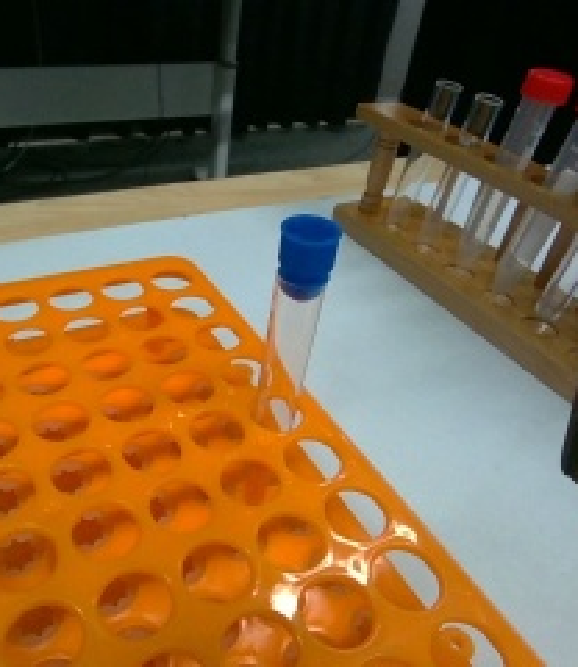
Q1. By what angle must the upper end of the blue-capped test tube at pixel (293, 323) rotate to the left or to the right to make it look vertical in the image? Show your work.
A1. Ends: upper (315, 215); lower (272, 429)
Result: Turn it 11° to the left

